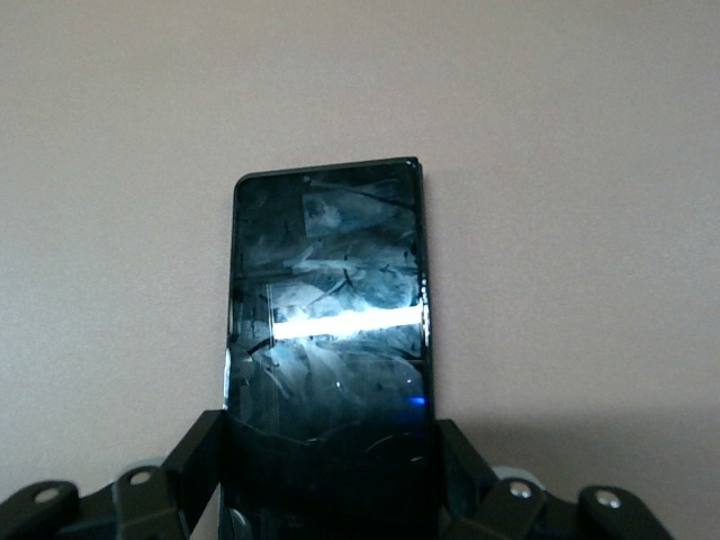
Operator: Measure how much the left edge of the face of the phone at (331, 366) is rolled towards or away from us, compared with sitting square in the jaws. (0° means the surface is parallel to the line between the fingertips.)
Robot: 8 degrees away from us.
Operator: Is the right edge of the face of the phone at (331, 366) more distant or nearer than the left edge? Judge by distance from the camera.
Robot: Nearer.
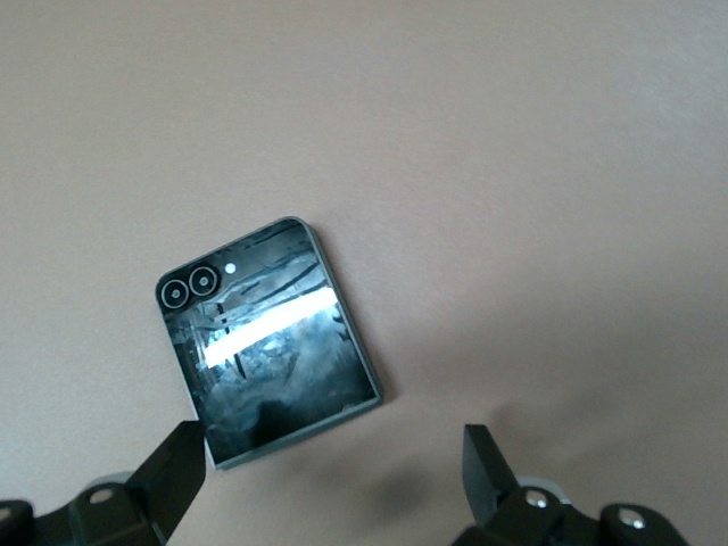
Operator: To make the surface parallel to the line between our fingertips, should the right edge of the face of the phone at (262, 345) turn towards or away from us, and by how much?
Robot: Turn it 8 degrees away from us.
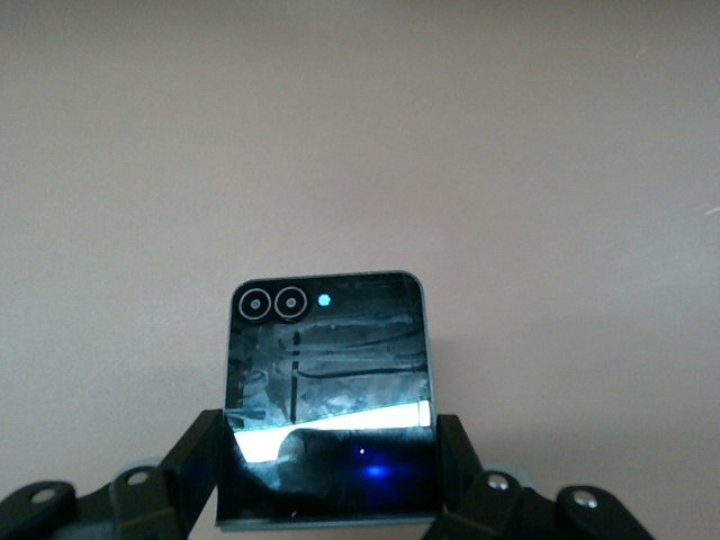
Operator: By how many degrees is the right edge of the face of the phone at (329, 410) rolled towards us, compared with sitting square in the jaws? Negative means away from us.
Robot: 4
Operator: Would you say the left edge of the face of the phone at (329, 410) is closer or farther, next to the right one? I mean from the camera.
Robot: Farther.
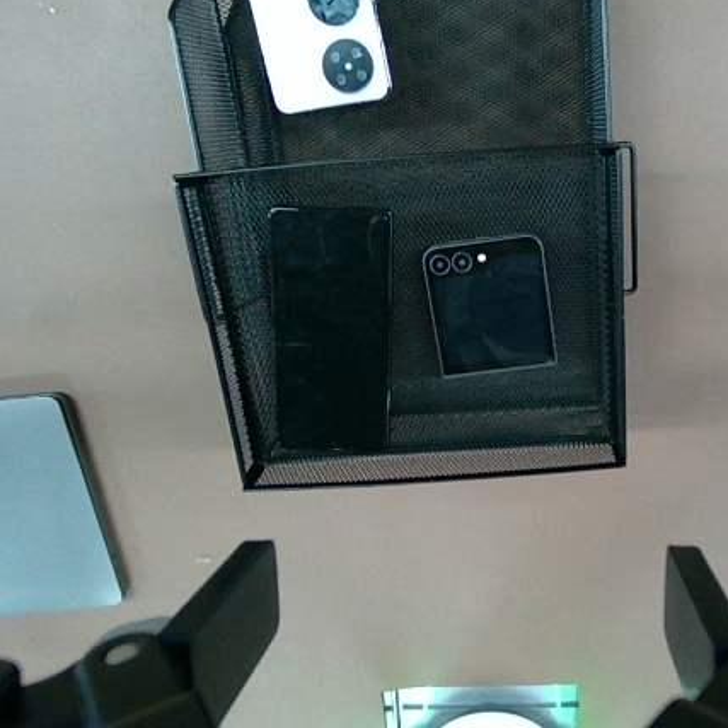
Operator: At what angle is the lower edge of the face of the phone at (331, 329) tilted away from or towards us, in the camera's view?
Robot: 20 degrees away from us.
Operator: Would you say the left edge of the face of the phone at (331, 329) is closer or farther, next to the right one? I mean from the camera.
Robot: Farther.
